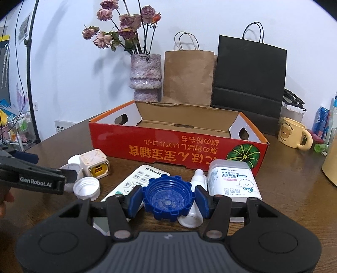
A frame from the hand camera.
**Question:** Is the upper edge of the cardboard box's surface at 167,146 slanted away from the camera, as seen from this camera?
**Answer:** no

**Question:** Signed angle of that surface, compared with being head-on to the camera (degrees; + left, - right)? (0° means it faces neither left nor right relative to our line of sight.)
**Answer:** 14

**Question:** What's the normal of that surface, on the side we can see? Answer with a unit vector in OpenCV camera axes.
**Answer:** x=-0.20, y=0.42, z=-0.88

